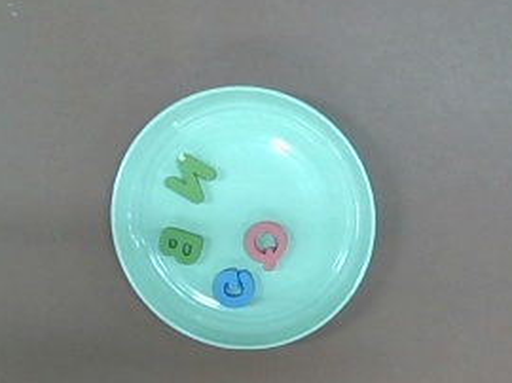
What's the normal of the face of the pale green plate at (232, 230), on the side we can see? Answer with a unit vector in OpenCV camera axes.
[-0.11, 0.07, -0.99]

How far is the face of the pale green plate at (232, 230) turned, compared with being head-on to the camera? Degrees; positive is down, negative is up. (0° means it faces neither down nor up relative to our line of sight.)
7

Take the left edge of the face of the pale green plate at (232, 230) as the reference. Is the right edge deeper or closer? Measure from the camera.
closer

